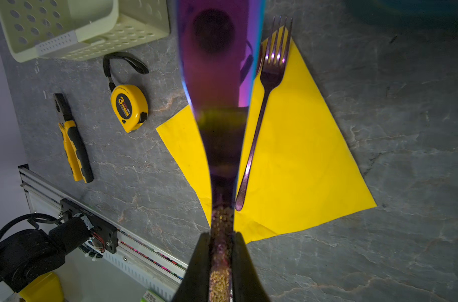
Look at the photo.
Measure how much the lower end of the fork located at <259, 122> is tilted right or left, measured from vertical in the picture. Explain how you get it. Ends: lower <237, 210>; upper <286, 16>
Result: Left by 14 degrees
